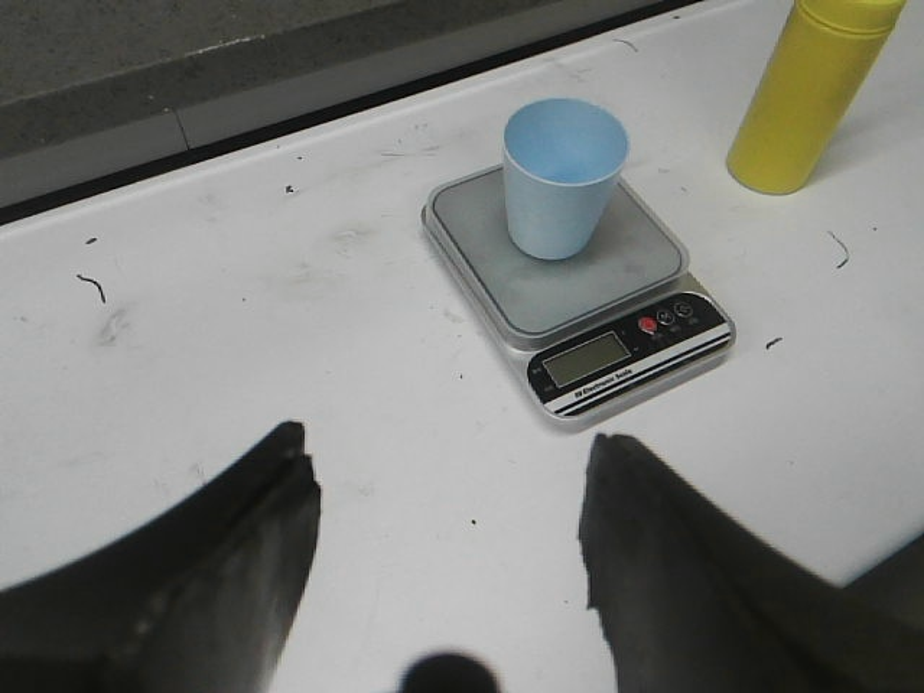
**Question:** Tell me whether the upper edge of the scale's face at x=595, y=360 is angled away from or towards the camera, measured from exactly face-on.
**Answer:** away from the camera

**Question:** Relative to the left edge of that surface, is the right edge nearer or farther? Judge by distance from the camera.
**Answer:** farther

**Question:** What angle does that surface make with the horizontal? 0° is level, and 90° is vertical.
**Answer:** 6°

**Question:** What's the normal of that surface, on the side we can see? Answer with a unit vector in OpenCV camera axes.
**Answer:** (0.08, -0.46, -0.88)

